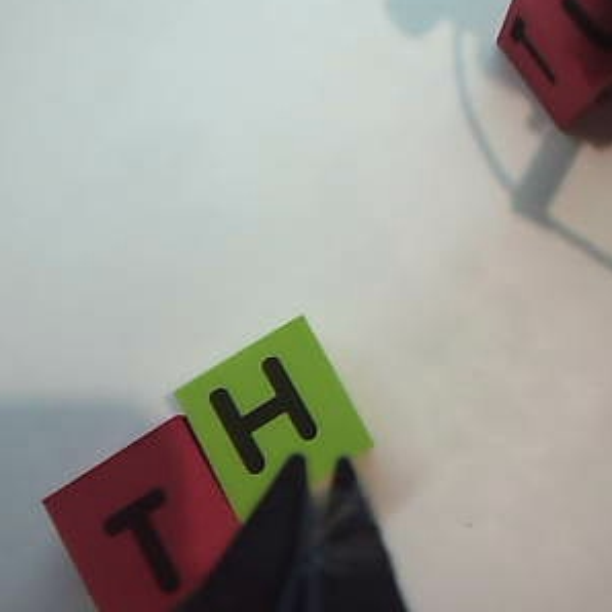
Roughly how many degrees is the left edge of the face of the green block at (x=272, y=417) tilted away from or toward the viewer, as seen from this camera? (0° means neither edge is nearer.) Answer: 5° away from the viewer
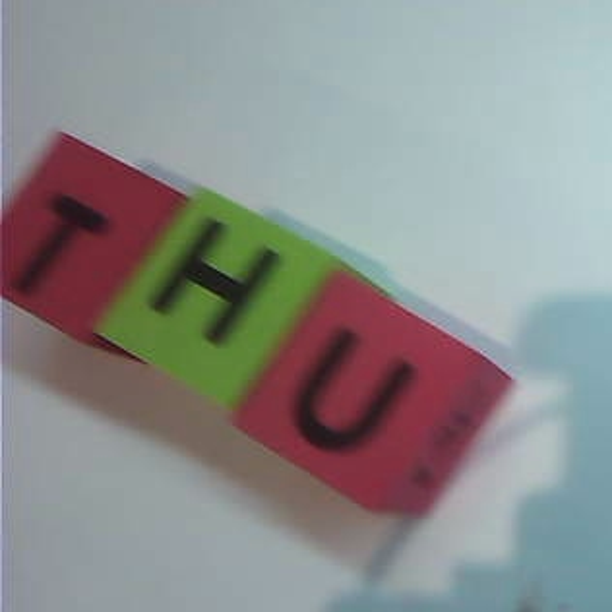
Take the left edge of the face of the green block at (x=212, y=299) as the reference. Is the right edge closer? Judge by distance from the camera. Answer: yes
